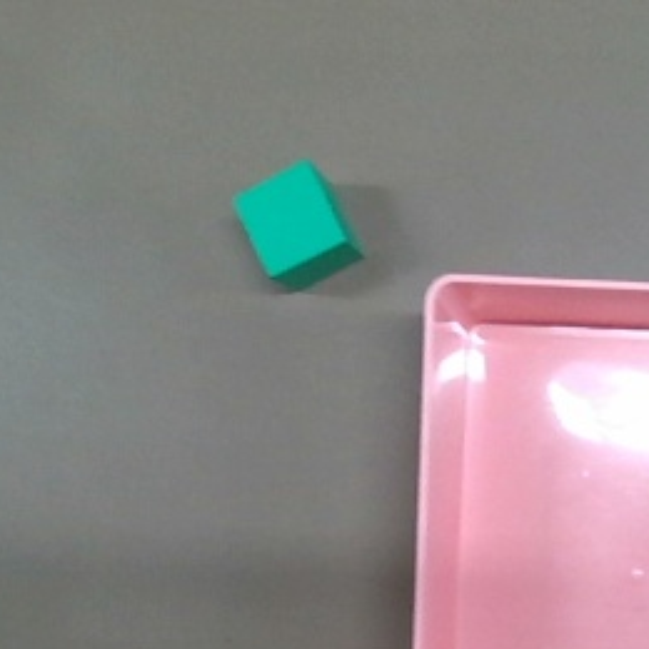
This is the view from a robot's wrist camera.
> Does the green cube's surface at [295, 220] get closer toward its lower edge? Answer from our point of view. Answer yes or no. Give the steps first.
Normal (right, down, forward): [-0.27, -0.08, -0.96]
Result: Yes
